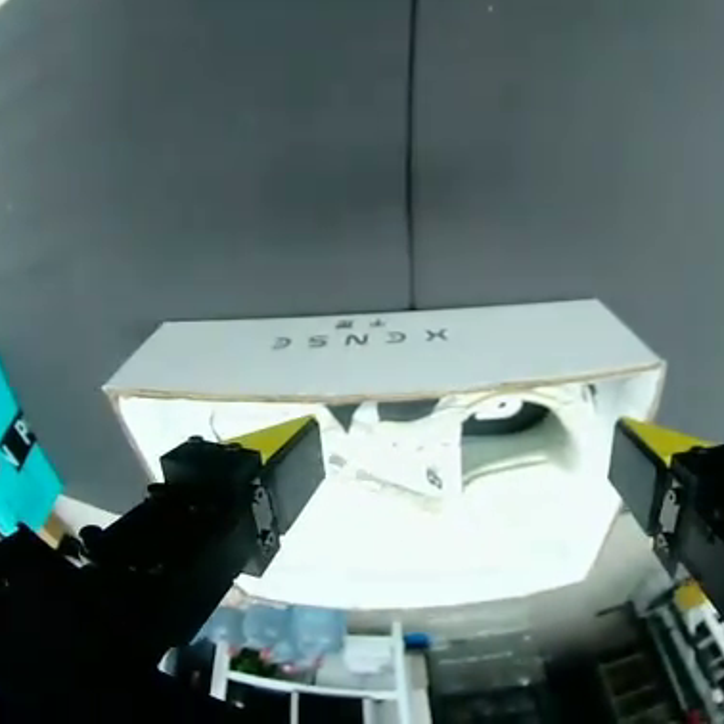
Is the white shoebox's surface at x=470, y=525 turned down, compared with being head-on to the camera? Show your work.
Normal (right, down, forward): (-0.10, 0.53, -0.84)
Result: yes
